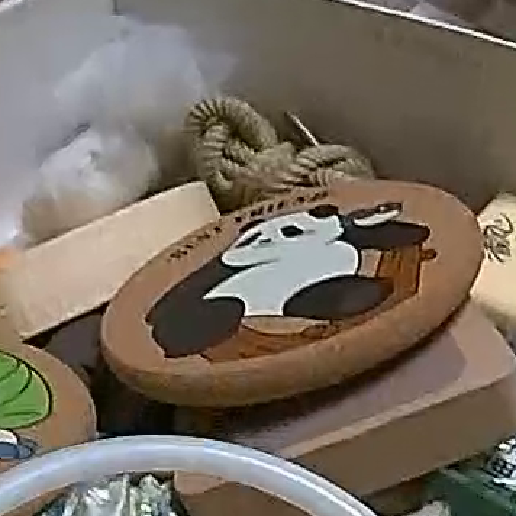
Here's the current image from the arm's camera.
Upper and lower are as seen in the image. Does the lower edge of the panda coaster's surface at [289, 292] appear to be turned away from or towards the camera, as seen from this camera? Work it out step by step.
Normal (right, down, forward): [-0.30, -0.87, -0.39]
Result: Towards the camera.
